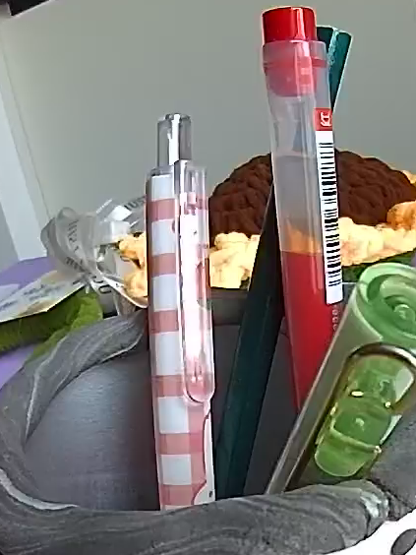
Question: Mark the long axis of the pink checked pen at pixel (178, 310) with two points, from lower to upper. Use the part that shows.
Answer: (187, 507) and (176, 114)

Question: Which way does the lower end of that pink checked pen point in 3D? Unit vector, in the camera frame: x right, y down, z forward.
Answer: x=0.03, y=0.99, z=-0.12

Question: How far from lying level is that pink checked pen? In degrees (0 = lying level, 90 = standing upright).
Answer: 62 degrees

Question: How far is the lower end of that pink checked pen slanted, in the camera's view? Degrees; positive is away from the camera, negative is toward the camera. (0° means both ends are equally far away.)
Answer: -4

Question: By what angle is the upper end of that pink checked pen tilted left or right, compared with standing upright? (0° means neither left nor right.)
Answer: 14 degrees right

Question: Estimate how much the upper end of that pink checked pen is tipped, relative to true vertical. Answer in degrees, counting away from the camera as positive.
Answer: 25

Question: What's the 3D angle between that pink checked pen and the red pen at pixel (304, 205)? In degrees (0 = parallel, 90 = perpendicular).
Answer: 16 degrees

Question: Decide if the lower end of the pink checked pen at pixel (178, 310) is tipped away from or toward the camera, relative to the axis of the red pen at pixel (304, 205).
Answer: toward the camera

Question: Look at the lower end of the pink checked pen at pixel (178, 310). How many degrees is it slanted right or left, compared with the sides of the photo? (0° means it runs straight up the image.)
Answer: 2 degrees right

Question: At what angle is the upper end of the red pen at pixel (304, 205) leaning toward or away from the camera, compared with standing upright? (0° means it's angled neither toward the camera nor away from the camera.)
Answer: 11 degrees away from the camera

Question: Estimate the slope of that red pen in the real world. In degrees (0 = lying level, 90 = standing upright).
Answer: 77 degrees

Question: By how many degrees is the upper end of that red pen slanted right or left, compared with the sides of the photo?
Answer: 3 degrees left

